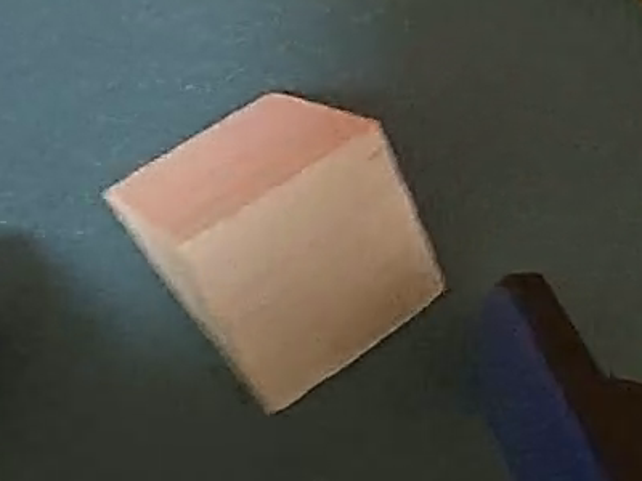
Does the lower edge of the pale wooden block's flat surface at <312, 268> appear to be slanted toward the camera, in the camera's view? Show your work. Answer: Normal (right, down, forward): (0.52, 0.38, -0.77)
Result: no
